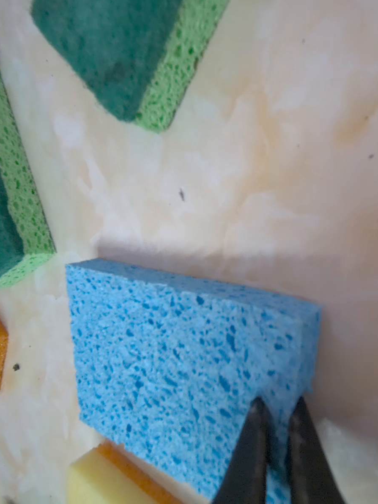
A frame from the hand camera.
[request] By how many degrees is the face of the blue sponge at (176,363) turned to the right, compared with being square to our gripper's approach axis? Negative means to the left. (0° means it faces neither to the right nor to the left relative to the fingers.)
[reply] -28
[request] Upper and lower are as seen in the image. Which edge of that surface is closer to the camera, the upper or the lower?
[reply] Upper.
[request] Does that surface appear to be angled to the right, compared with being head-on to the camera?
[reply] Nope.
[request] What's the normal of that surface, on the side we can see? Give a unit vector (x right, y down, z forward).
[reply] [-0.68, 0.12, -0.72]
